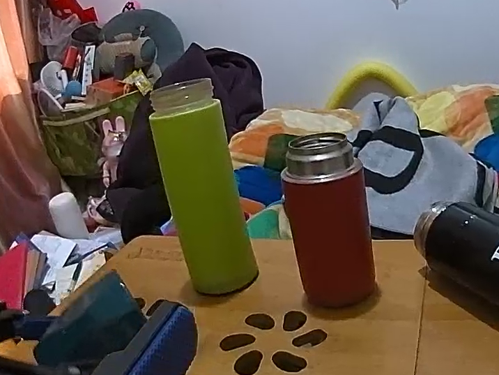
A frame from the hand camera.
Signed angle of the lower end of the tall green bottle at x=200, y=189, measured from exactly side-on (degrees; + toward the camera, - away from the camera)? -19
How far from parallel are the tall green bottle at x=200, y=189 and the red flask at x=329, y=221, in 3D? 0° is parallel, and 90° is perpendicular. 2°
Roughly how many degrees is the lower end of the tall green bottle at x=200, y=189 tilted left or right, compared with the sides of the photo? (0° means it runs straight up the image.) right by 13°
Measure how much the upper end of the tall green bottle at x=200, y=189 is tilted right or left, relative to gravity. 0°
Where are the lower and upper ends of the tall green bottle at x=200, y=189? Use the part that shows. x=228, y=295 and x=180, y=82
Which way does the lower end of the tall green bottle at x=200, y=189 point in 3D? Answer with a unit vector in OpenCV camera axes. x=0.18, y=0.93, z=0.32
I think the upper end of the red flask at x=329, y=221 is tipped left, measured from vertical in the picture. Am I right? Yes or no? yes
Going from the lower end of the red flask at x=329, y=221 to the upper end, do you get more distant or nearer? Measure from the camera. nearer
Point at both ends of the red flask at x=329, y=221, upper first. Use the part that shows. x=316, y=134 and x=343, y=308
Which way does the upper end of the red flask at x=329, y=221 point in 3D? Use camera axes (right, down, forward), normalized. x=-0.19, y=-0.94, z=-0.29
